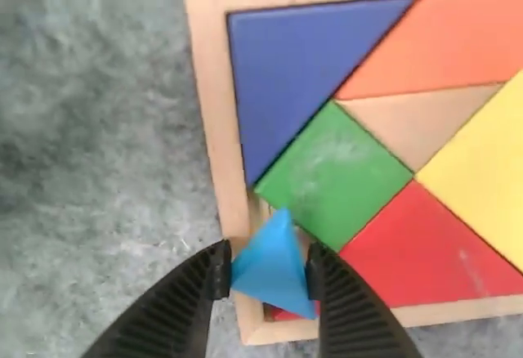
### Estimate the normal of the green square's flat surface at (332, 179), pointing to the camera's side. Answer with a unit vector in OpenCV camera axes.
(0.02, 0.34, -0.94)

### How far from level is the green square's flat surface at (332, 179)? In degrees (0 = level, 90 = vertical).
5 deg

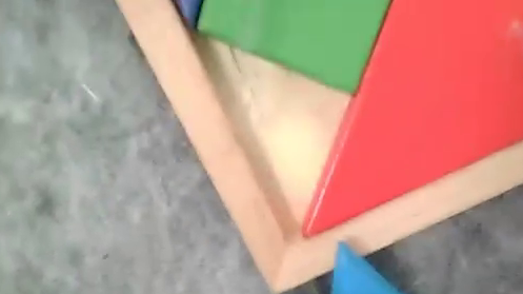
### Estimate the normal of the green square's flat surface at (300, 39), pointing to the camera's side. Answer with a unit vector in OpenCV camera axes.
(0.01, 0.10, -1.00)

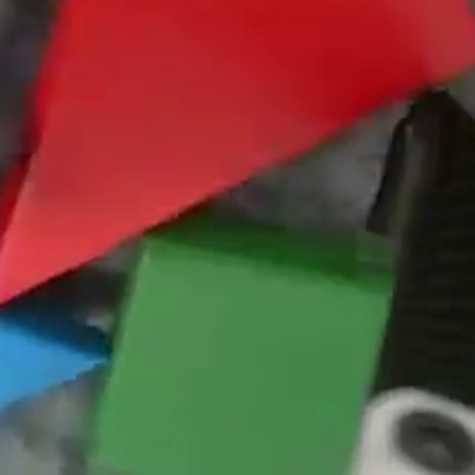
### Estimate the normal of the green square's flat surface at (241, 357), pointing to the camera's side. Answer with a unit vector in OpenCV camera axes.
(0.13, 0.55, -0.83)

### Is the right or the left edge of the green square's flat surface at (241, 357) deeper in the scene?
right

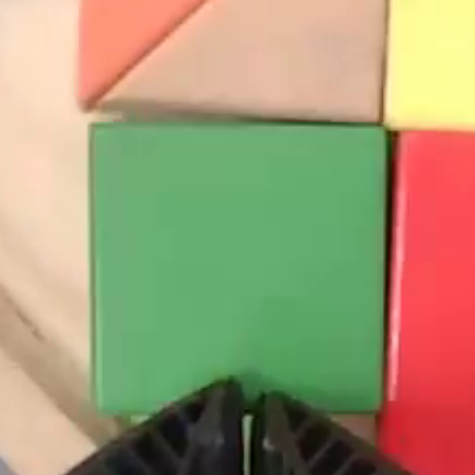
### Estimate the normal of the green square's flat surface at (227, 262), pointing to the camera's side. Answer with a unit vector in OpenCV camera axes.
(-0.06, 0.07, -1.00)

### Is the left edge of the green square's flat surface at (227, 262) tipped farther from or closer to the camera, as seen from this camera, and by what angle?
4 deg farther

